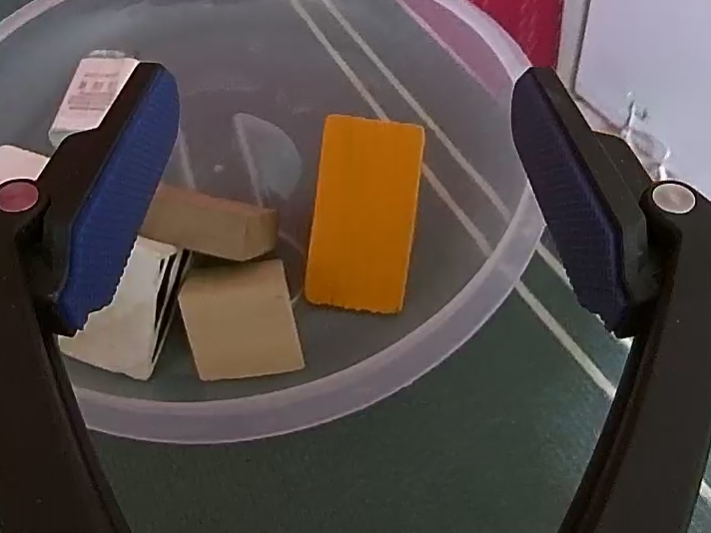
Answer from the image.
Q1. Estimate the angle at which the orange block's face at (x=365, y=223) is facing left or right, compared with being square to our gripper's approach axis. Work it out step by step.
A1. Normal (right, down, forward): x=-0.09, y=0.21, z=-0.97
Fingers: x=-0.02, y=-0.74, z=0.67
Result: 8° left

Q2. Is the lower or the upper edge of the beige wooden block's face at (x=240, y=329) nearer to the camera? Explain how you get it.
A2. Normal (right, down, forward): x=0.18, y=0.25, z=-0.95
Result: The upper edge

